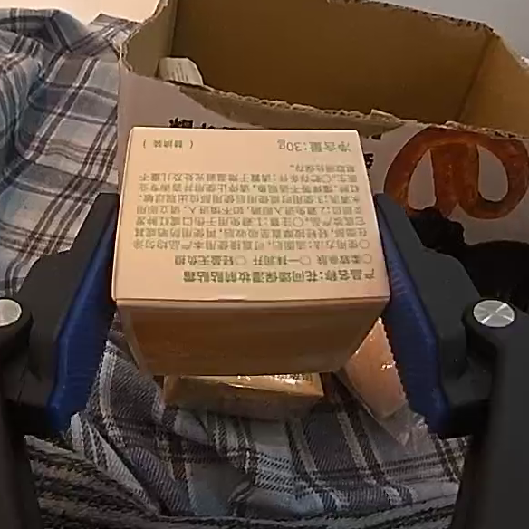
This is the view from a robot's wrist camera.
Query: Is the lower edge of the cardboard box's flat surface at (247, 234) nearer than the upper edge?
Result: Yes
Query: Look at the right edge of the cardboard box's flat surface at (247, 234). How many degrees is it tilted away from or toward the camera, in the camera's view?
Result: Away from the camera by 3°
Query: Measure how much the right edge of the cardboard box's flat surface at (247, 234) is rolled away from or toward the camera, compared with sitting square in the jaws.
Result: Away from the camera by 2°
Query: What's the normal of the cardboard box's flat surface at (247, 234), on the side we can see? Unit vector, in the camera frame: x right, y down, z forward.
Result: (0.07, -0.45, -0.89)
